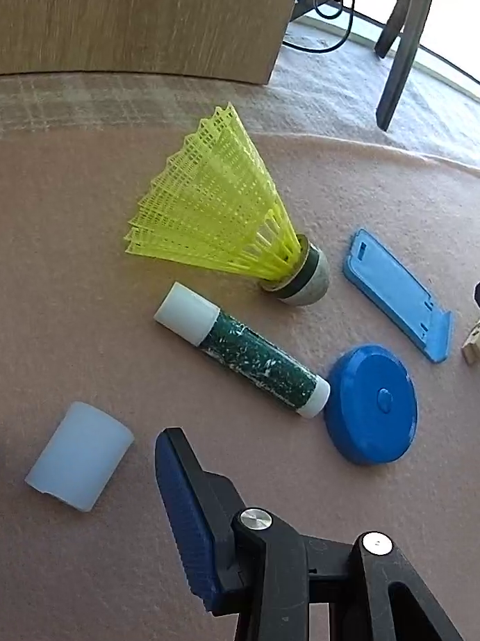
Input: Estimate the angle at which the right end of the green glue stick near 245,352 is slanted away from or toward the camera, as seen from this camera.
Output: 16° away.
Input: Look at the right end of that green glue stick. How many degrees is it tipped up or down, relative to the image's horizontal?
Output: 34° down.
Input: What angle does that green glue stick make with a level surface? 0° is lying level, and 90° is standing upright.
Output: 0°.
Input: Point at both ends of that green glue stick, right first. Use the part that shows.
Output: 324,406 and 164,300
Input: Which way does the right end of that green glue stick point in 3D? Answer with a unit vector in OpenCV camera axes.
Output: [0.82, 0.53, 0.21]
